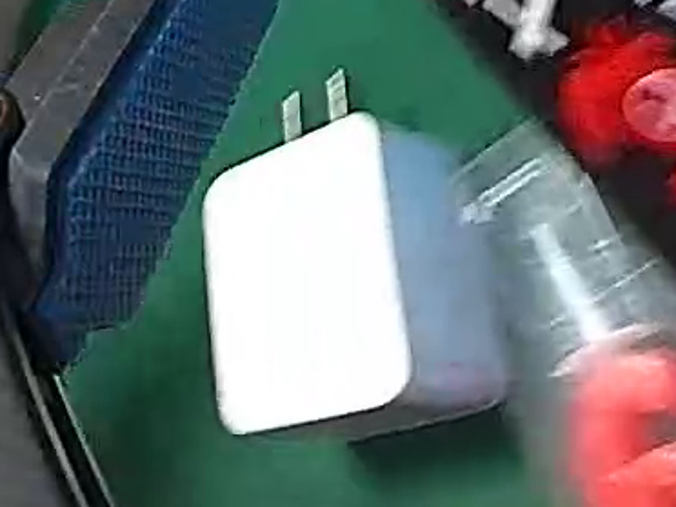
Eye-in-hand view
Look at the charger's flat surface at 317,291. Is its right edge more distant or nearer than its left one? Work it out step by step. Normal (right, down, forward): [-0.69, -0.14, -0.71]
Result: nearer
